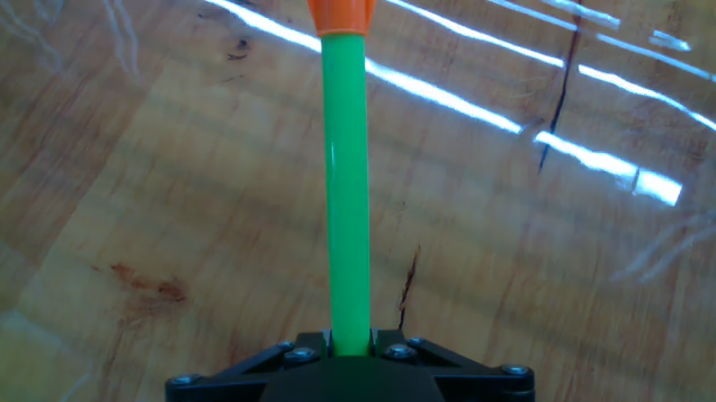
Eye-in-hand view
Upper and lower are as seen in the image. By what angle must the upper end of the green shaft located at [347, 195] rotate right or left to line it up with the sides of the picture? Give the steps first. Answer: Ends: upper [344, 34]; lower [350, 355]
Result: Turn it right by 1°
